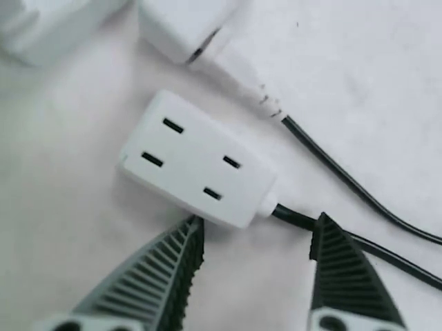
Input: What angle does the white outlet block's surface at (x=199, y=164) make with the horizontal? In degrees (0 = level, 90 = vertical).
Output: 2 deg.
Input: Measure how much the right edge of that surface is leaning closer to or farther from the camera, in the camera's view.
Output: Farther by 3 deg.
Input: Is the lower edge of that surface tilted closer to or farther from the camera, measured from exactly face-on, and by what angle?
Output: Farther by 2 deg.
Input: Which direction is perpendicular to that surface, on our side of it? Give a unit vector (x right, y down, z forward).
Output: x=0.11, y=0.03, z=-0.99
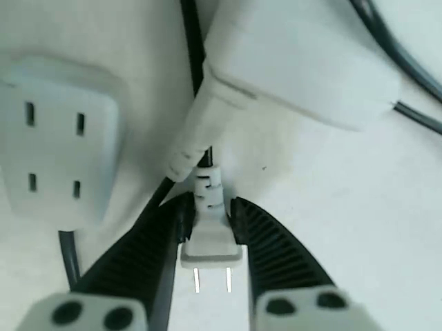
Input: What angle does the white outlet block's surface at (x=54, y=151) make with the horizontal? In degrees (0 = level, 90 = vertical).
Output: 3 deg.
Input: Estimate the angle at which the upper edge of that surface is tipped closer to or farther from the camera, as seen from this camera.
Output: Closer by 27 deg.
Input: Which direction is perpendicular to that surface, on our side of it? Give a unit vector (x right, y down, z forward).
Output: x=0.12, y=0.46, z=-0.88
